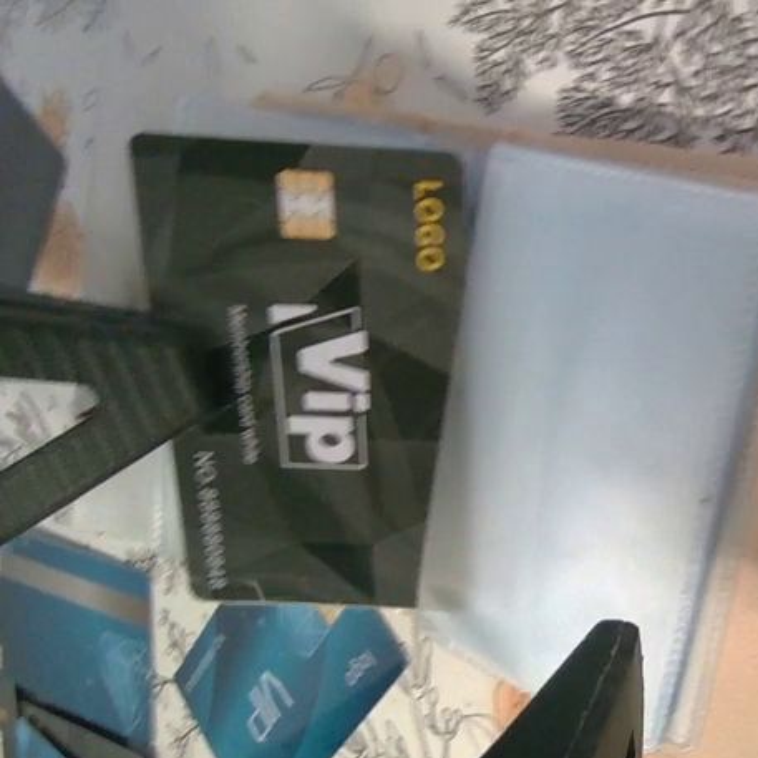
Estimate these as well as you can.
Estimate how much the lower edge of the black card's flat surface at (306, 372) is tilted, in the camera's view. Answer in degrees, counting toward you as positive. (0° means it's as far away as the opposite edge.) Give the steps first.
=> Normal (right, down, forward): x=-0.33, y=0.23, z=-0.91
Result: -14
